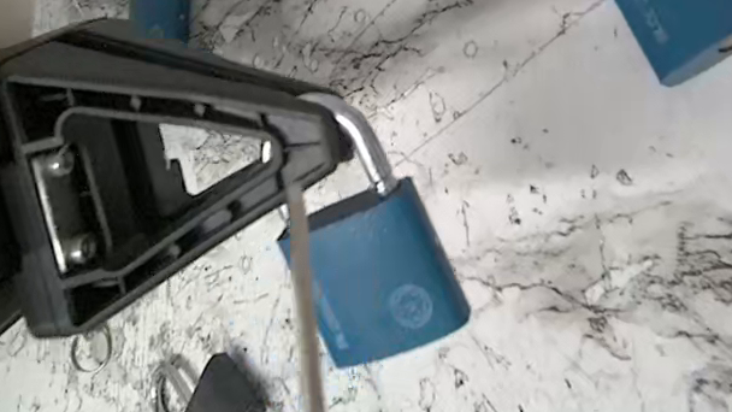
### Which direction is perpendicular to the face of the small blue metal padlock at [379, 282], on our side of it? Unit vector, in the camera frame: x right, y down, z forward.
(-0.23, 0.32, -0.92)

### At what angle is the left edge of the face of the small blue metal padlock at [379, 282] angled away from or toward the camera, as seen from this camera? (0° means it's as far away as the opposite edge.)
away from the camera by 14°

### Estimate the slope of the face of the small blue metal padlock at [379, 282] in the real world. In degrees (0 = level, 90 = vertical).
32°

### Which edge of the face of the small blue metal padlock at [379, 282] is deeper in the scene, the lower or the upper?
the lower edge

